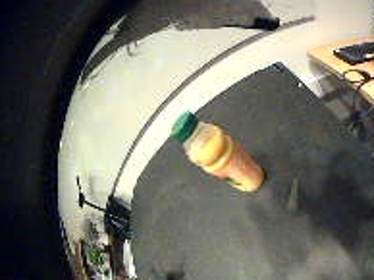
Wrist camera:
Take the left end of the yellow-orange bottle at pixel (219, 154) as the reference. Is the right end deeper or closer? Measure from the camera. Deeper.
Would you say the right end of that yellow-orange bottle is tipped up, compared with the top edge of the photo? No.
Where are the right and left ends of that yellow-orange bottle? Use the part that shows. (261, 184) and (177, 120)
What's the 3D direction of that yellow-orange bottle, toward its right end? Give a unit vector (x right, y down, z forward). x=0.77, y=0.57, z=0.29
